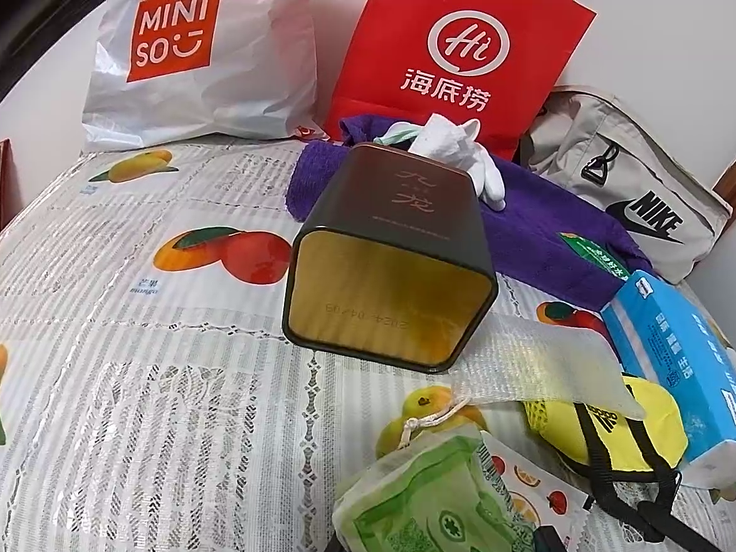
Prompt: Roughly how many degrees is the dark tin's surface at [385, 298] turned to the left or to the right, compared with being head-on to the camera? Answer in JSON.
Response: {"direction": "left", "degrees": 5}

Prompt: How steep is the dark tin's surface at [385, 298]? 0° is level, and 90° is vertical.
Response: 90°

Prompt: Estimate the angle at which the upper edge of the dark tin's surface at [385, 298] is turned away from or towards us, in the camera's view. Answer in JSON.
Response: {"direction": "towards", "degrees": 38}

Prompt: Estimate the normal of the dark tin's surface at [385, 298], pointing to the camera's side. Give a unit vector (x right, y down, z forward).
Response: [-0.11, 0.57, -0.82]

